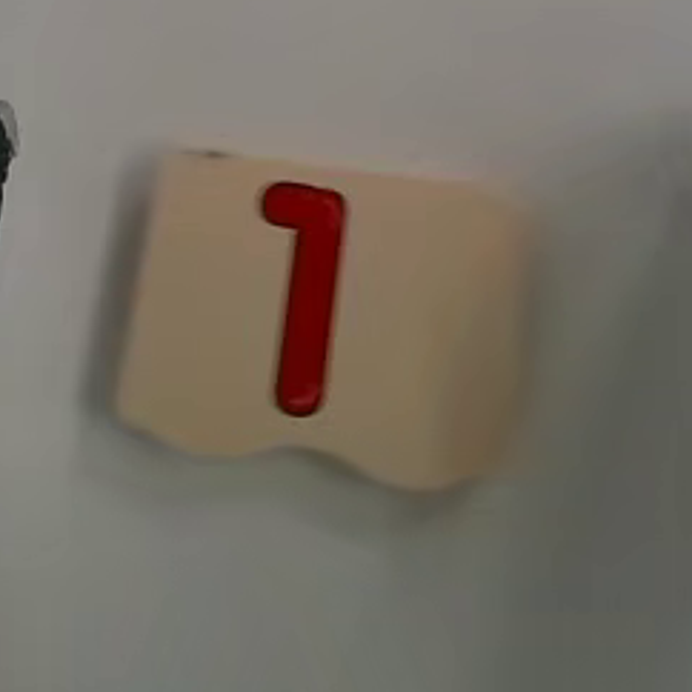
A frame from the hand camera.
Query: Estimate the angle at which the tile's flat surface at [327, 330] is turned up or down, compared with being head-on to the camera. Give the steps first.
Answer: Normal (right, down, forward): [0.02, -0.07, -1.00]
Result: Up by 5 degrees.
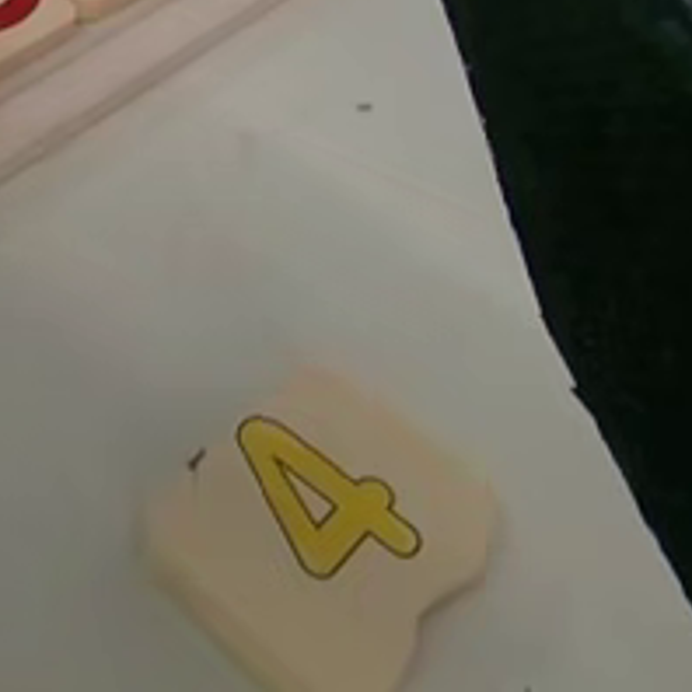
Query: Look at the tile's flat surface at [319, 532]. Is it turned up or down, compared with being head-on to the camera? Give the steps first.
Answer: Normal (right, down, forward): [0.30, -0.62, -0.73]
Result: Up.
